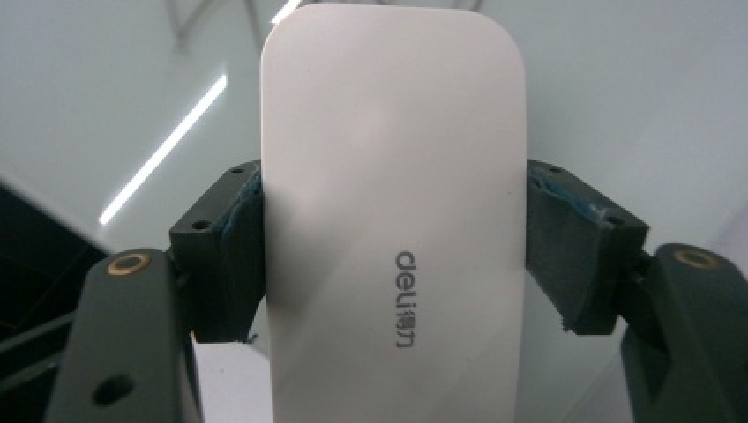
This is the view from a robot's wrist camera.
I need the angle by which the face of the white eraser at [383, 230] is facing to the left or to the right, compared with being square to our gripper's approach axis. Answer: 4° to the right
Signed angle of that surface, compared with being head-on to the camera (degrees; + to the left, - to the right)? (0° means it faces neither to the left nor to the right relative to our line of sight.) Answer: -6
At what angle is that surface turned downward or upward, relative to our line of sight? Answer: 5° downward
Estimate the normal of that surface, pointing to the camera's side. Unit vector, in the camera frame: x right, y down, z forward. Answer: (0.07, 0.05, -1.00)
